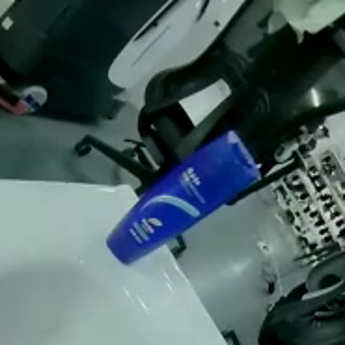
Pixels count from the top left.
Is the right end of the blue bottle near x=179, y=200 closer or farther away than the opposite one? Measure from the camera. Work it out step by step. Ends: right x=248, y=150; left x=114, y=254
Axis, left to right (right, down, forward): [0.73, -0.60, -0.33]
Result: Closer
